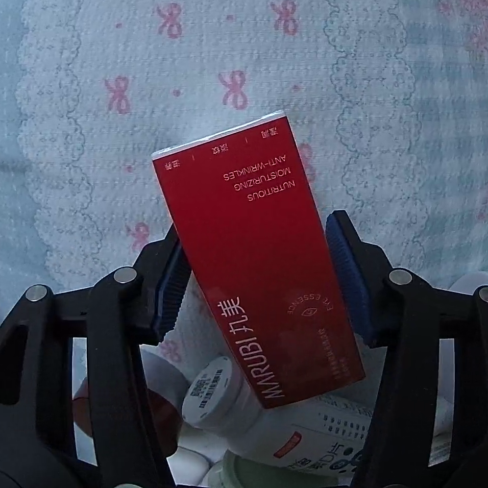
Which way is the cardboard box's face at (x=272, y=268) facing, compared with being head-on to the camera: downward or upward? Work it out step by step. Normal (right, down, forward): (-0.01, 0.27, -0.96)
Result: downward
